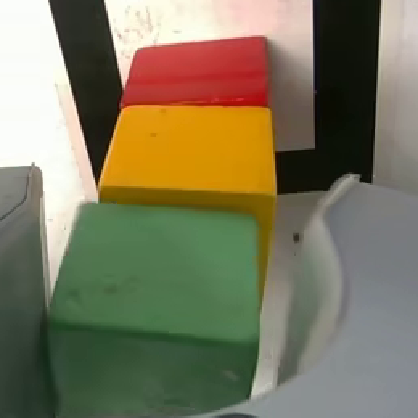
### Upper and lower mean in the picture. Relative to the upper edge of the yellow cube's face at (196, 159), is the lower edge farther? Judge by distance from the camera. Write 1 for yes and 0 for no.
0

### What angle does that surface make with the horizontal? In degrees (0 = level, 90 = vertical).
90 degrees

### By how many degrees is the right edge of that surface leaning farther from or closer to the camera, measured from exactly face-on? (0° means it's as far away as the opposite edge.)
closer by 2 degrees

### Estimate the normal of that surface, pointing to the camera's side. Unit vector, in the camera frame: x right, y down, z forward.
x=0.00, y=-0.80, z=-0.60

